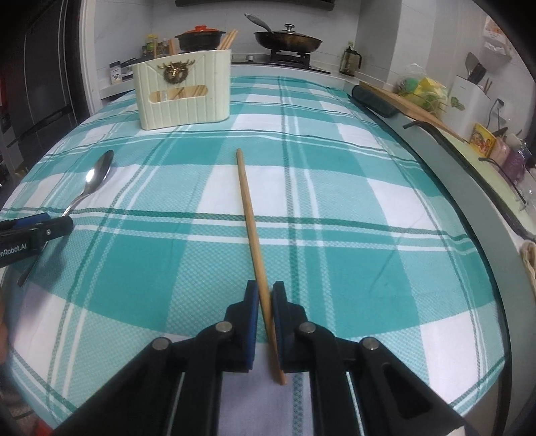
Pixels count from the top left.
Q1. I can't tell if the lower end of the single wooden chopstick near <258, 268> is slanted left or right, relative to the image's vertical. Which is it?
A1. right

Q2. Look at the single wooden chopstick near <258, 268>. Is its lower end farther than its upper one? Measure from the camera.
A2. no

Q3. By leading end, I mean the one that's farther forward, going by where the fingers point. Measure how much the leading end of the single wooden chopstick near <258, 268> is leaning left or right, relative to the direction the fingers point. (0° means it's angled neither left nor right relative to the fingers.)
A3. left by 12 degrees

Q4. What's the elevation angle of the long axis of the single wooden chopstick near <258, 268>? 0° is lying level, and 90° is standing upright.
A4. 0 degrees

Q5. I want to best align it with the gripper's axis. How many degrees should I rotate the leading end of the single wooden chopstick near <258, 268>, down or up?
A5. turn it down by 37 degrees

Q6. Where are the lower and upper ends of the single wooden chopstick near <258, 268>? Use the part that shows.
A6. <281, 385> and <238, 148>

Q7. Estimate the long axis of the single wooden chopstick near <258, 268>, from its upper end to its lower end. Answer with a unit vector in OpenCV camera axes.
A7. (0.18, 0.73, -0.66)

